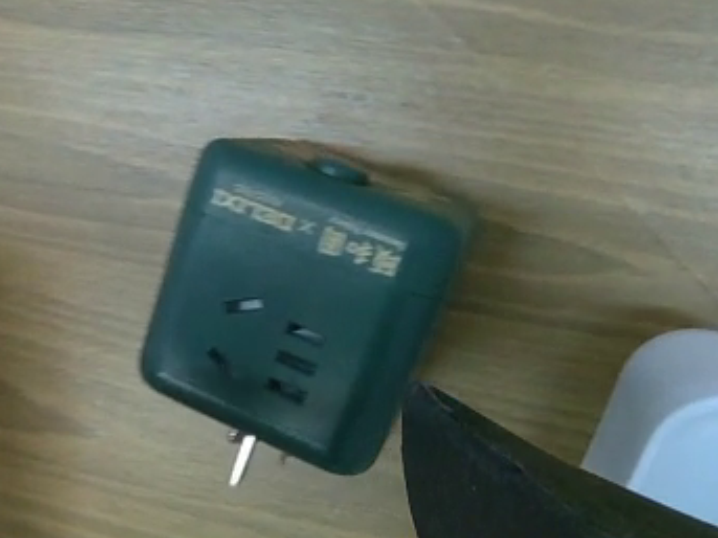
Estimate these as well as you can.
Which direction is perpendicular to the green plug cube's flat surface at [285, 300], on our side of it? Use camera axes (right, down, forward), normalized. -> x=-0.20, y=0.15, z=-0.97
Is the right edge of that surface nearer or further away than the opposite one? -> nearer
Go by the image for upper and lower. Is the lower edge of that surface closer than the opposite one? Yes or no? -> no
